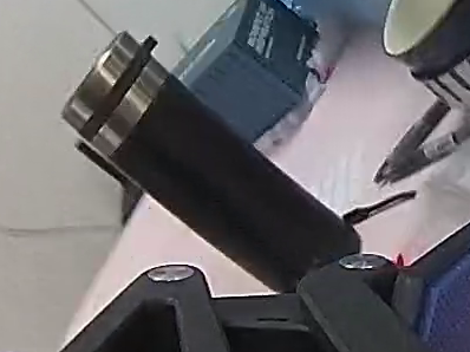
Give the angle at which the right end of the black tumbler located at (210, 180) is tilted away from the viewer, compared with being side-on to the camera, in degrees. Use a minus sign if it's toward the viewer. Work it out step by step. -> Ends: right (341, 277); left (86, 75)
Axis, left to right (right, down, forward): [0.79, 0.58, 0.19]
Result: 10
